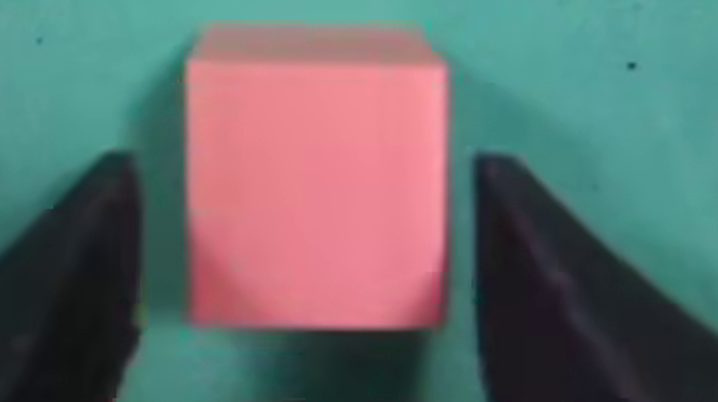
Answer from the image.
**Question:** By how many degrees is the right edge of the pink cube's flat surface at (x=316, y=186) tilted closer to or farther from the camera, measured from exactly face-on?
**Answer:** 0°

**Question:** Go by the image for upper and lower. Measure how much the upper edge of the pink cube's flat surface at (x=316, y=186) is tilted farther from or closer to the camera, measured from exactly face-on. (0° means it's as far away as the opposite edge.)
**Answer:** Closer to the camera by 17°

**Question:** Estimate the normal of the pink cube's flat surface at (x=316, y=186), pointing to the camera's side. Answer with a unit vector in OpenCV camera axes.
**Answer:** x=0.04, y=0.30, z=-0.95

